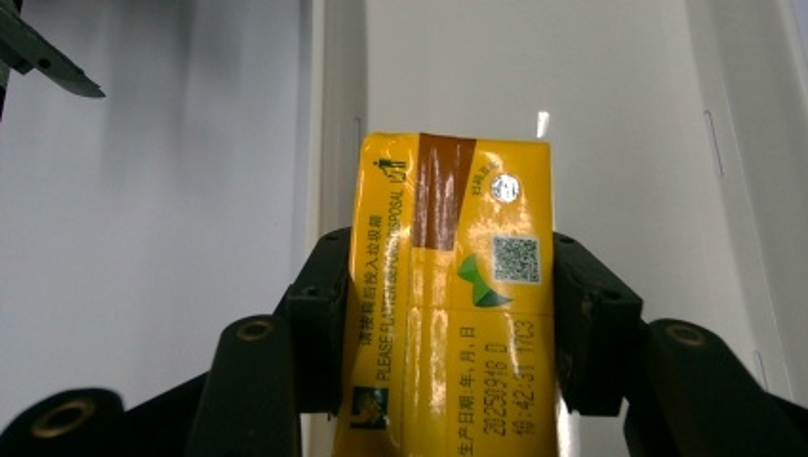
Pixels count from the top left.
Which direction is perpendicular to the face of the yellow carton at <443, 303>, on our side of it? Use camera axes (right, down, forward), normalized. (-0.01, -0.28, -0.96)
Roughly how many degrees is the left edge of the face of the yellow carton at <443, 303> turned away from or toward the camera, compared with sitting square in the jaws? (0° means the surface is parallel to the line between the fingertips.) 1 degree away
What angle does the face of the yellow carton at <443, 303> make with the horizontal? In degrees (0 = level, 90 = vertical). 2 degrees
